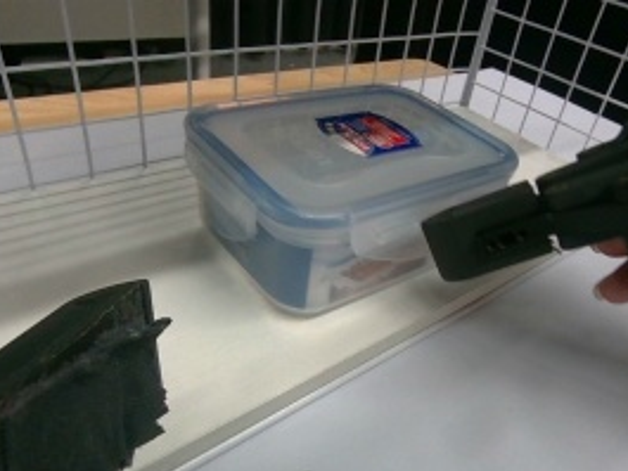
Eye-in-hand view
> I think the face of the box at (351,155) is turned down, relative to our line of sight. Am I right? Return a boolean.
false
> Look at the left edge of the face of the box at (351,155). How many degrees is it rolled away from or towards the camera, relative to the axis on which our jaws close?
towards the camera by 9°
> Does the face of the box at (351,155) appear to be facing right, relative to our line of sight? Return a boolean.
true
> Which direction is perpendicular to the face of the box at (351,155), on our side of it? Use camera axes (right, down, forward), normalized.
x=0.10, y=-0.79, z=-0.61
